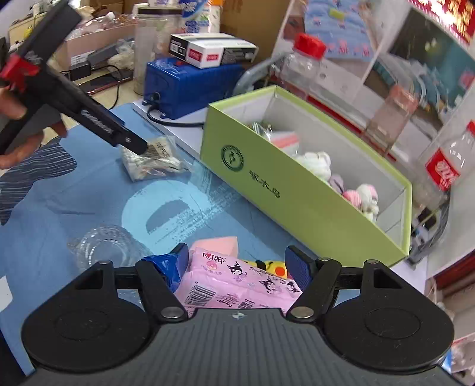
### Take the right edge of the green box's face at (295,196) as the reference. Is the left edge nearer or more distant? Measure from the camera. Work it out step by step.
Normal (right, down, forward): [-0.62, 0.50, -0.60]
Result: more distant

